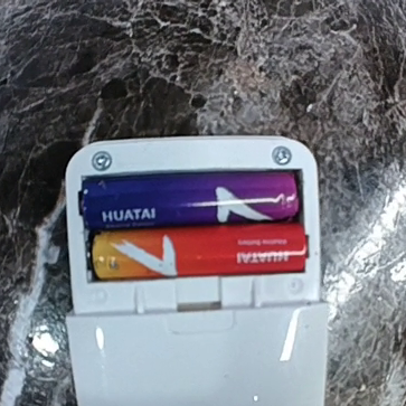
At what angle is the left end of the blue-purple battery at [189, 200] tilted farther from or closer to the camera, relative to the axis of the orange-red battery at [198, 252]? Closer by 2 degrees
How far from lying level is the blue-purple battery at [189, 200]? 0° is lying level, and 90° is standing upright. 1 degree
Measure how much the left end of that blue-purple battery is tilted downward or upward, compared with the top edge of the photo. Down by 2 degrees
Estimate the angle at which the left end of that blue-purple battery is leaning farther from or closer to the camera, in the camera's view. Closer by 4 degrees
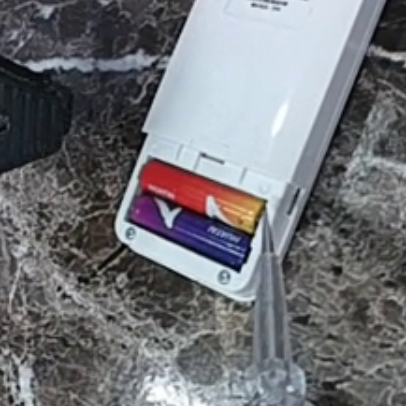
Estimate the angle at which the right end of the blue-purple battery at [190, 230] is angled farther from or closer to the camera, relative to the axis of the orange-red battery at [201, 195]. 0 degrees
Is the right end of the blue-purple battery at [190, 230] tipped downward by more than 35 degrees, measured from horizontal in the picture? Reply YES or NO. NO
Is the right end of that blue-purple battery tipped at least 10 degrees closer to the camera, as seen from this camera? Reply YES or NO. YES
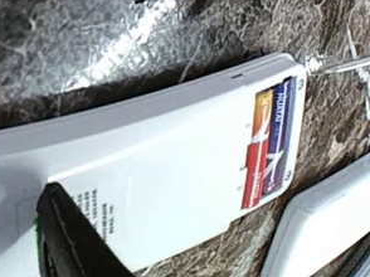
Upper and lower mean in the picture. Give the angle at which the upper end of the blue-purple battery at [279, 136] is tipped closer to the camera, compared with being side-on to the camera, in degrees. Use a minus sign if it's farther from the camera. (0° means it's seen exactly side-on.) 28
